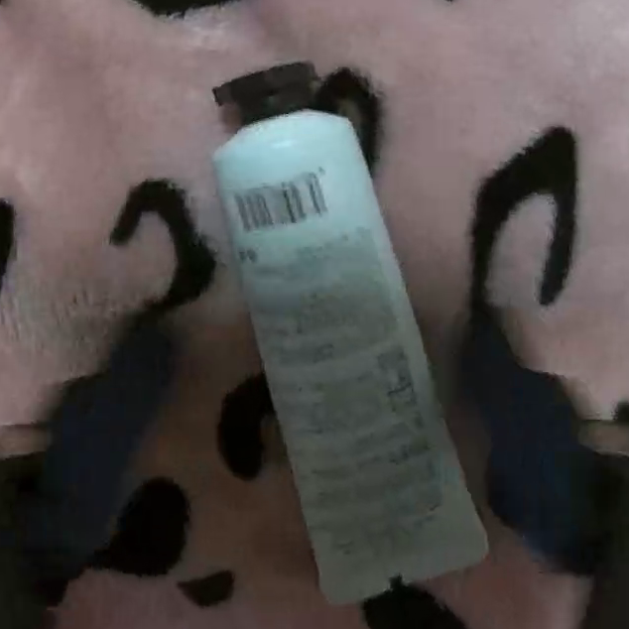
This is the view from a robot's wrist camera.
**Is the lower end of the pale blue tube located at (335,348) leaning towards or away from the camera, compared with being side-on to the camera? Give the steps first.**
Ends: lower (407,589); upper (265,103)
Axis, upper to lower (right, down, forward): x=0.27, y=0.92, z=0.30
Result: Away.

